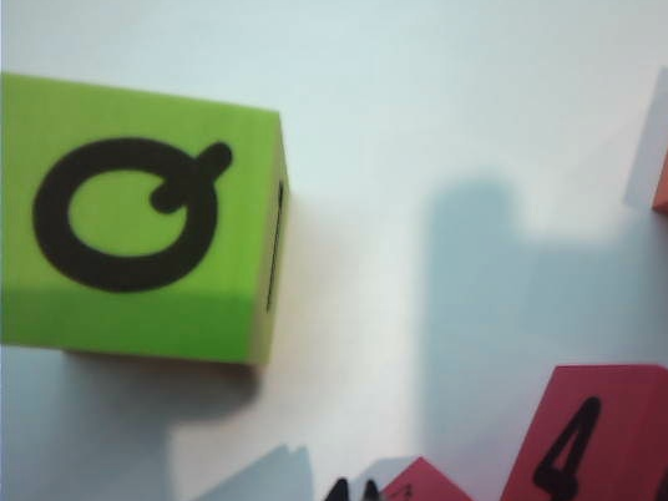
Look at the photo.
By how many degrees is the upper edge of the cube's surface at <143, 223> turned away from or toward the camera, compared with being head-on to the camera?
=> 15 degrees away.
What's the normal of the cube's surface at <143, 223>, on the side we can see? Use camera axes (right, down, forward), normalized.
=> (0.05, -0.21, -0.98)
